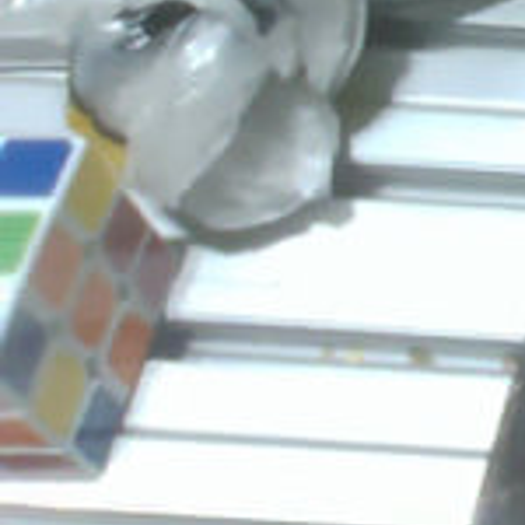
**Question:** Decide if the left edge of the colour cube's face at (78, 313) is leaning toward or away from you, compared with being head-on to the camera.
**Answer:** Toward

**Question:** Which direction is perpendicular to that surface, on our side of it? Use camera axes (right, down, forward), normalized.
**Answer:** x=0.92, y=0.05, z=-0.39

